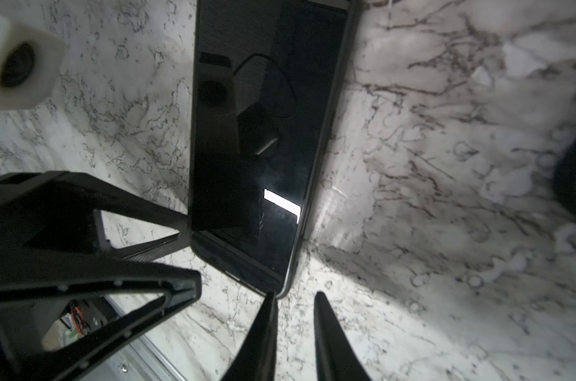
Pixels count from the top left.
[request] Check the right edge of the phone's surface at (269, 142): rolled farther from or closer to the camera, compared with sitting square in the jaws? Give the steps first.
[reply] Normal (right, down, forward): [-0.45, 0.23, -0.86]
Line between the fingertips: [1.00, 0.00, -0.03]
Result: Closer.
